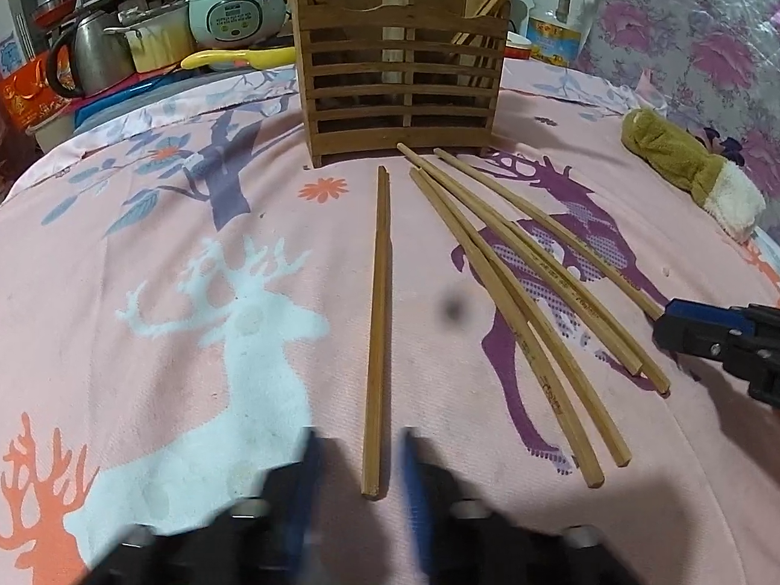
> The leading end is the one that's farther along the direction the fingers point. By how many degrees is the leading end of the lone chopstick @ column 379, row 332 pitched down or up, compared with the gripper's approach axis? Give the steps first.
Ends: upper column 384, row 166; lower column 370, row 498
Axis, lower to upper (right, down, forward): x=0.01, y=-0.73, z=0.68
Fingers: x=-0.09, y=-0.12, z=0.99
Result: Up by 40 deg.
